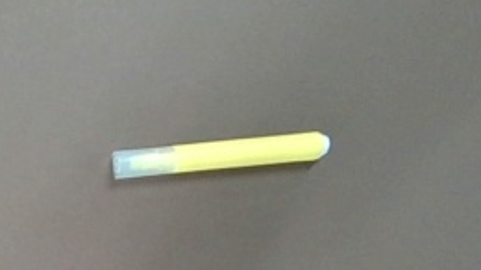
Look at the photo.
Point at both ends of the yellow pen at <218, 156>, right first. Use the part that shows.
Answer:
<330, 145> and <113, 165>
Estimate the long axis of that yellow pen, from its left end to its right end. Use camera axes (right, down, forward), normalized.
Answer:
(0.92, -0.04, 0.40)
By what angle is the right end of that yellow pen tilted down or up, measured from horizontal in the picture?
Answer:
5° up.
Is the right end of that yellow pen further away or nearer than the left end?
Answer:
Further away.
